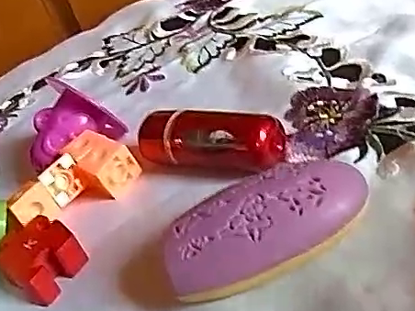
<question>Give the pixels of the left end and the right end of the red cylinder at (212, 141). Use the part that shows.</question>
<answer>(138, 140) and (286, 144)</answer>
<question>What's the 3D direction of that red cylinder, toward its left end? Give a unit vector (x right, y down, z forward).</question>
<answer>(-0.84, -0.05, 0.54)</answer>
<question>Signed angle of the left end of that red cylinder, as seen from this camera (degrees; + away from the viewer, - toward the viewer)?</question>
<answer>33</answer>
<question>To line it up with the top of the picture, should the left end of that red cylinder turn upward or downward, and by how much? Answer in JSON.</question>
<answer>{"turn": "down", "degrees": 2}</answer>
